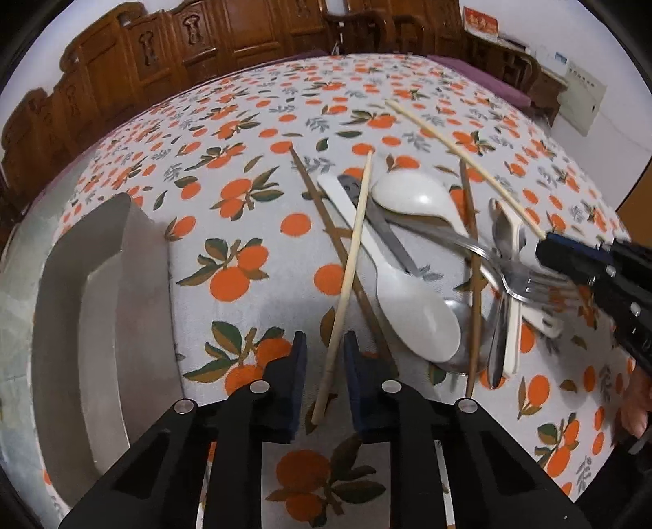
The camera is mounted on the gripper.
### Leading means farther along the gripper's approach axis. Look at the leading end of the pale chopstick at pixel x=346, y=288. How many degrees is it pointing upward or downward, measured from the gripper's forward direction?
up by 50°

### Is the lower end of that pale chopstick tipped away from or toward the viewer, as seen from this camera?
toward

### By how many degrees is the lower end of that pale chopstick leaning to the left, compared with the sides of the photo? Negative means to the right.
11

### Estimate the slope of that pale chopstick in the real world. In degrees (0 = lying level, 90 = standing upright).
2°

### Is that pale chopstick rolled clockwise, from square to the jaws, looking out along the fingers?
yes

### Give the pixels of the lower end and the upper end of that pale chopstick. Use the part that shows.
x=316, y=425 and x=371, y=151

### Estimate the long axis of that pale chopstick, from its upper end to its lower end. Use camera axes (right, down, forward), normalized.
x=-0.21, y=0.86, z=-0.45

